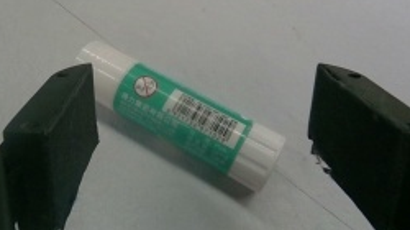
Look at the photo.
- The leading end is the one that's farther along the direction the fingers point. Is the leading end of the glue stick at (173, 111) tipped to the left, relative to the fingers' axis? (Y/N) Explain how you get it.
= Ends: left (77, 57); right (272, 166)
Axis, right to left (right, down, forward): [-0.87, -0.47, 0.15]
Fingers: [-0.09, -0.43, 0.90]
Result: Y
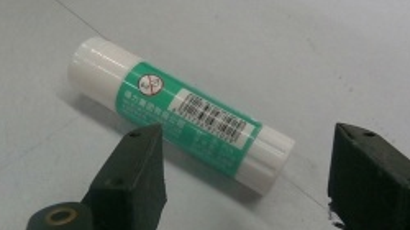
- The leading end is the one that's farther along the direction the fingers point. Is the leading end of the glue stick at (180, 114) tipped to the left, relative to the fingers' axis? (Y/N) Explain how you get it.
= Ends: left (73, 56); right (280, 168)
Axis, right to left (right, down, forward): [-0.86, -0.46, 0.23]
Fingers: [0.02, -0.27, 0.96]
Result: Y
